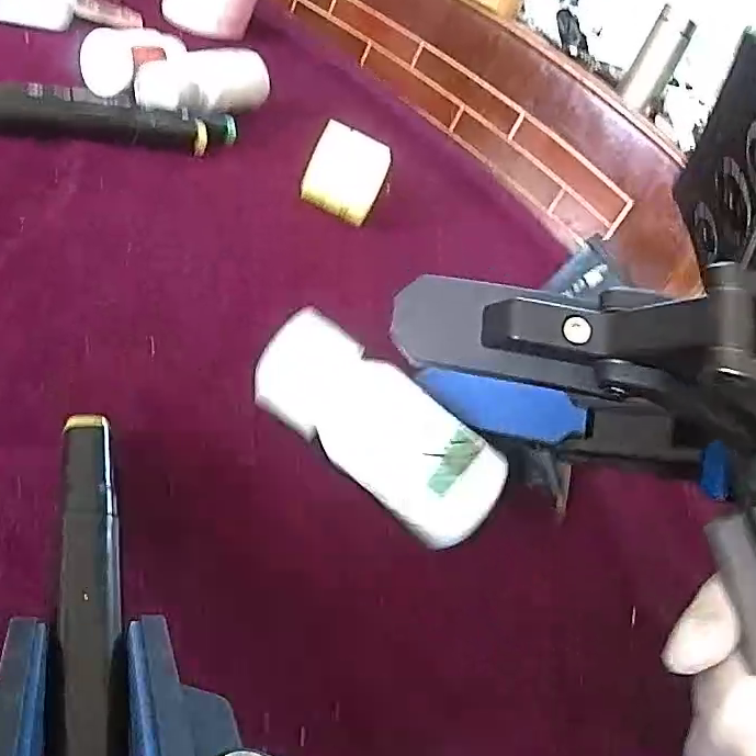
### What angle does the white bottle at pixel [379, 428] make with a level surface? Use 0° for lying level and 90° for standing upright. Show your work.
Ends: right [482, 521]; left [271, 340]
Axis, left to right (right, down, forward): [0.78, 0.62, -0.05]
Up: [0.51, -0.65, -0.57]
Result: 2 degrees.

